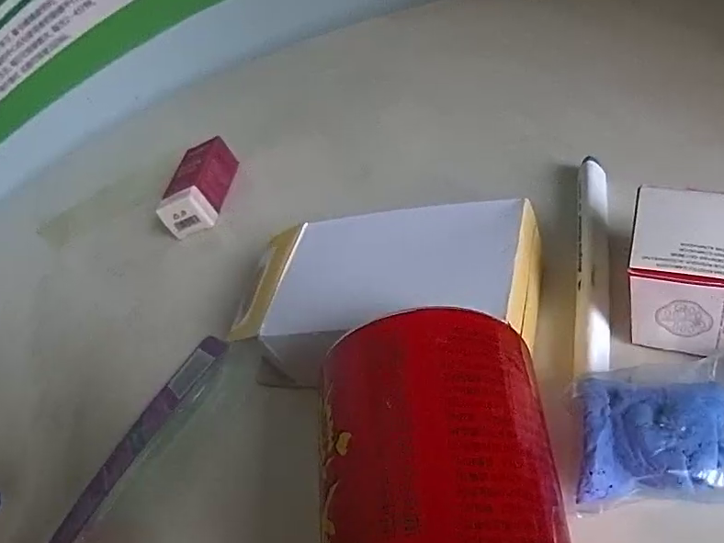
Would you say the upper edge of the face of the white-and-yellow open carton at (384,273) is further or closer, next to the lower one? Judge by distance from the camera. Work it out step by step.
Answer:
Normal (right, down, forward): (-0.41, -0.64, -0.65)
Result: further
